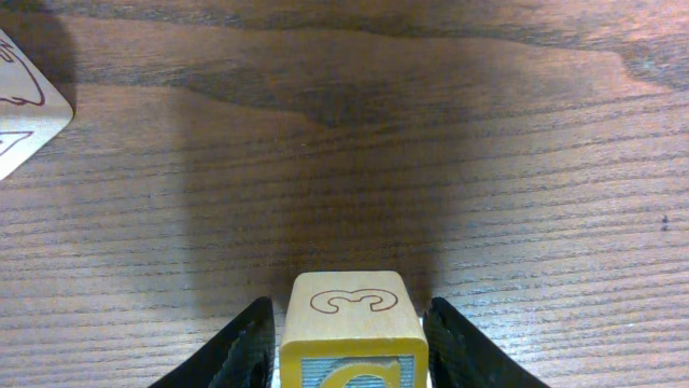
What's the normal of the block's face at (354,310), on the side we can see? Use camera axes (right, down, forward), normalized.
x=-0.01, y=-0.96, z=-0.29
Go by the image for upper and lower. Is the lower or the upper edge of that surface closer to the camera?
lower
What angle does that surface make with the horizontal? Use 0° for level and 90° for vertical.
86°
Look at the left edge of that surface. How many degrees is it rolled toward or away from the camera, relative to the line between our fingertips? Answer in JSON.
{"direction": "away", "degrees": 1}
